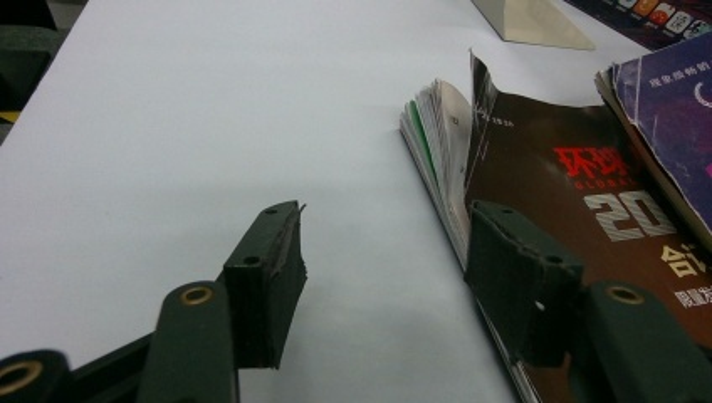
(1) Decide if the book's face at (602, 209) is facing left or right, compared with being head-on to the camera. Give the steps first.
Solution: Normal (right, down, forward): (0.18, -0.55, -0.81)
Result: right
